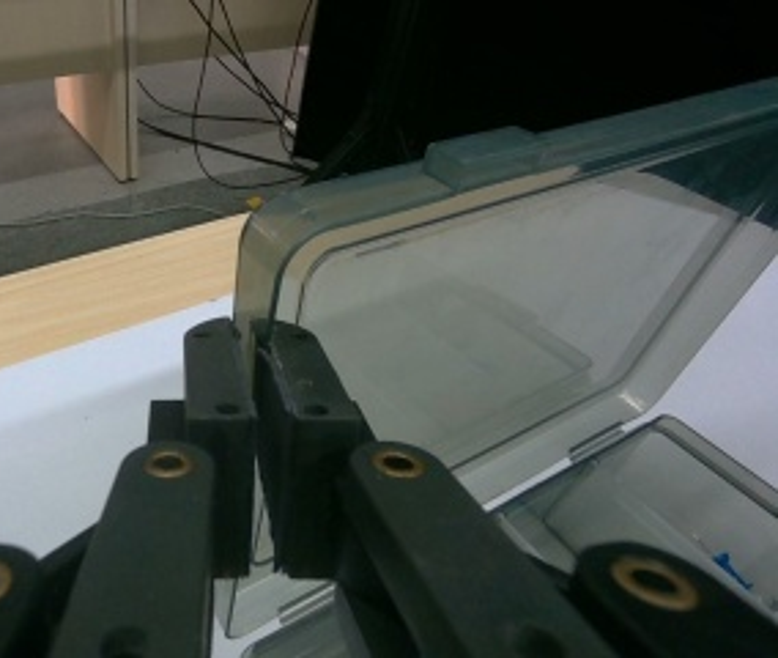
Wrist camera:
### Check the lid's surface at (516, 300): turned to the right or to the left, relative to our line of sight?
Right.

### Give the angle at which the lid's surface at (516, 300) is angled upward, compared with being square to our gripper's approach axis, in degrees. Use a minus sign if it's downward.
-18

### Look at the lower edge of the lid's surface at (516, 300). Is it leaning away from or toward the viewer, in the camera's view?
Away.

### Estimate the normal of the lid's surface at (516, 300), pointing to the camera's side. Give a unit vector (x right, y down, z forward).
x=0.62, y=0.53, z=-0.58

